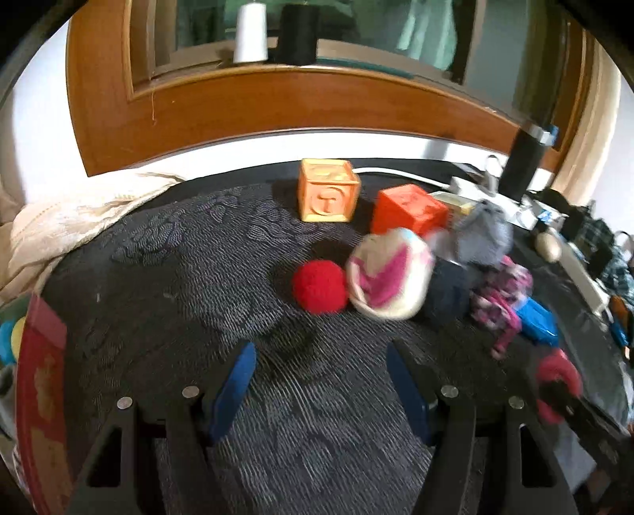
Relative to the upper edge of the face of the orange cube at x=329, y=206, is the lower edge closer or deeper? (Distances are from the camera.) Deeper
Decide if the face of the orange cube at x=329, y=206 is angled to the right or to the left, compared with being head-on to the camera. Right
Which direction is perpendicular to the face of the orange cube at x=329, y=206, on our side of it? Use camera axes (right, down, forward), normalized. [0.15, 0.70, -0.70]
